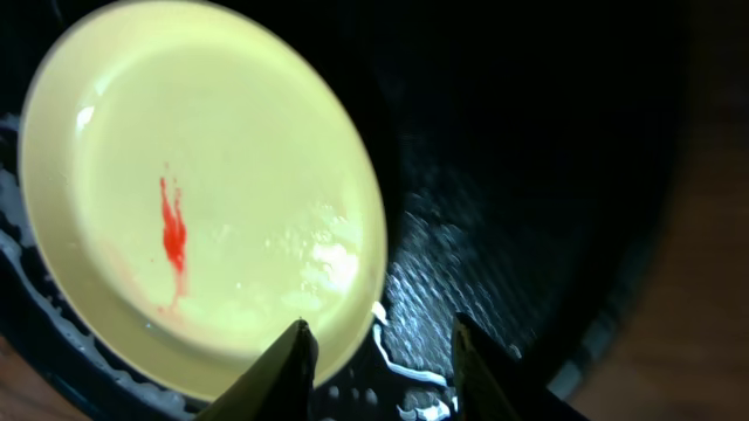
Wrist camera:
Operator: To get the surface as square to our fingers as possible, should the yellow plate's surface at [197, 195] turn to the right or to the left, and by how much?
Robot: Turn it 14° right
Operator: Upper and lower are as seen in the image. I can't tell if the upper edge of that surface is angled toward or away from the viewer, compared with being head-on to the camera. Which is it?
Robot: Toward
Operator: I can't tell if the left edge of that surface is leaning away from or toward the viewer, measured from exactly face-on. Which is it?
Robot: Away
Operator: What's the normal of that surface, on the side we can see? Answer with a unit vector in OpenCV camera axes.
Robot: (-0.23, 0.28, -0.93)
